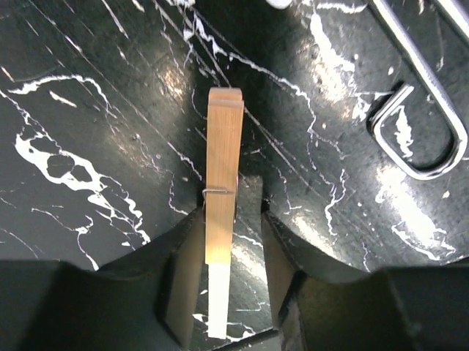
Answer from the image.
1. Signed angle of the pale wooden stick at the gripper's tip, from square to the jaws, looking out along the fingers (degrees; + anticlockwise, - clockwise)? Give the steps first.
Ends: upper <224, 88>; lower <215, 338>
Axis, lower to upper (right, down, forward): (0.06, -0.80, -0.60)
Fingers: (0.01, -0.76, 0.66)
Result: -3
